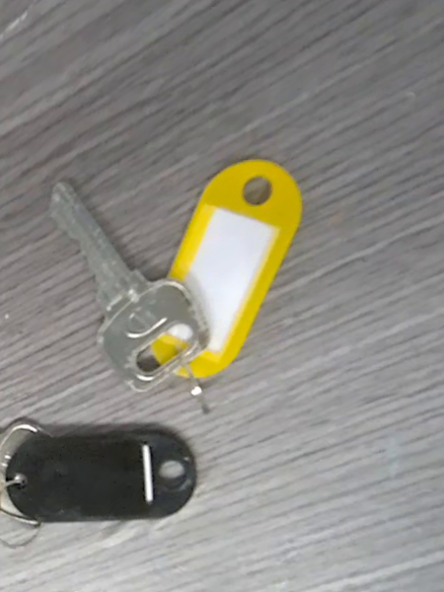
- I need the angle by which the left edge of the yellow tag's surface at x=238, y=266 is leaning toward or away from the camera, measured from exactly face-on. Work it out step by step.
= Normal (right, down, forward): x=0.03, y=0.03, z=-1.00
Result: toward the camera by 3°
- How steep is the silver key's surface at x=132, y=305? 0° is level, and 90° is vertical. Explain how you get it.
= Normal (right, down, forward): x=0.04, y=0.07, z=-1.00
Up: x=0.07, y=0.04, z=-1.00
Result: 2°
